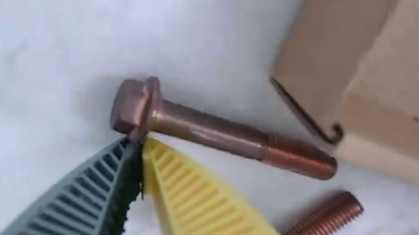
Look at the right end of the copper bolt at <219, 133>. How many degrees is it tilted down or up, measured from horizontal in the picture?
down by 17°
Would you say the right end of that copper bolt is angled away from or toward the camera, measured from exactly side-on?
away from the camera
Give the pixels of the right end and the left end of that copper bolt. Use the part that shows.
<336, 168> and <114, 102>
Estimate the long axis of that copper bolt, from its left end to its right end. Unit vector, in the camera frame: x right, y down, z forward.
(0.88, 0.27, 0.39)
